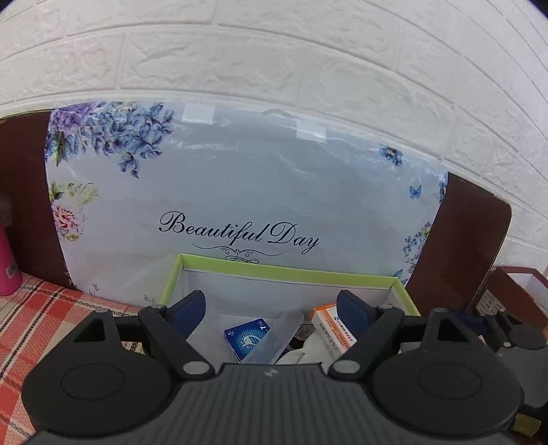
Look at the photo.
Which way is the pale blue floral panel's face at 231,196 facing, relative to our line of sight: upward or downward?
Down
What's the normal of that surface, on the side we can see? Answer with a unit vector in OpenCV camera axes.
x=0.09, y=0.42, z=-0.90
